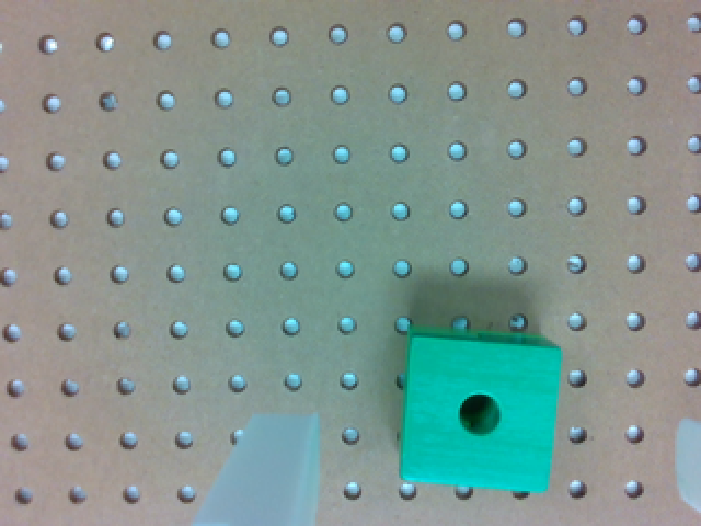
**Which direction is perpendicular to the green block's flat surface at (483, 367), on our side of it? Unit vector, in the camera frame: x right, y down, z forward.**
x=-0.03, y=0.10, z=-0.99

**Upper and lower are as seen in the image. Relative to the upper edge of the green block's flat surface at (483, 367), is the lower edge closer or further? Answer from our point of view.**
Further

